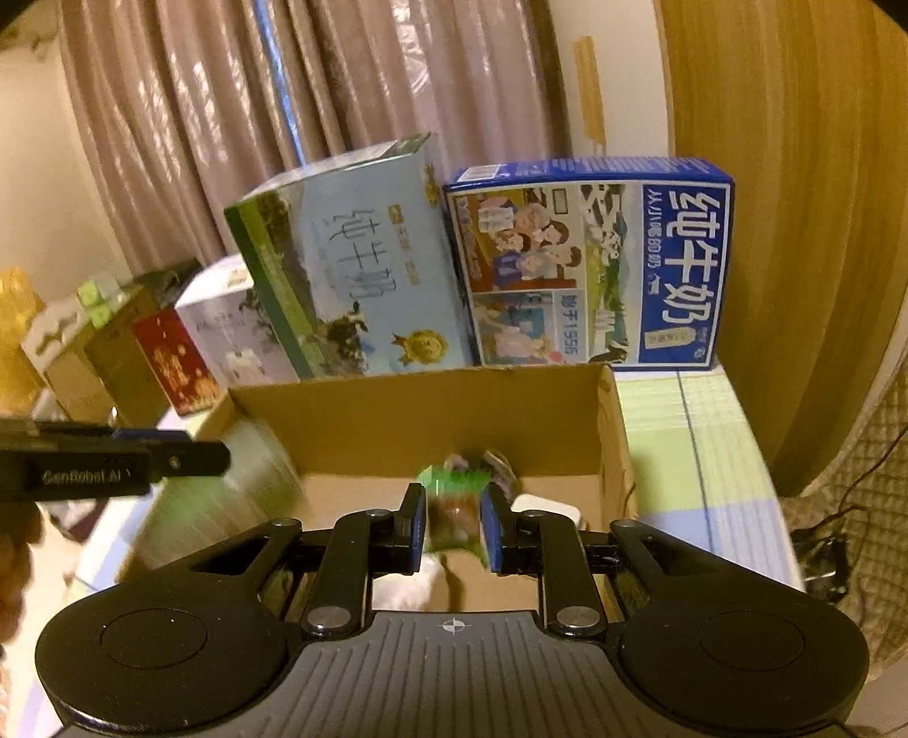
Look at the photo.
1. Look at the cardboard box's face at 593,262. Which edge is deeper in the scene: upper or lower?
lower
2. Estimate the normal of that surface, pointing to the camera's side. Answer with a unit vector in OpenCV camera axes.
x=-0.21, y=0.61, z=-0.76
